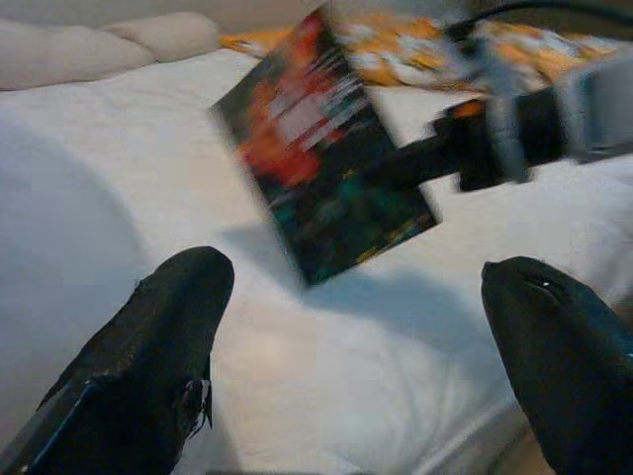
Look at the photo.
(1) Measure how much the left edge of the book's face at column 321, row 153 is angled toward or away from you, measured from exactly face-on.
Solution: away by 31 degrees
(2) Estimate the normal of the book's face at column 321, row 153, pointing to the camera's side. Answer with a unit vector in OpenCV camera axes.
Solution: x=-0.53, y=0.23, z=-0.82
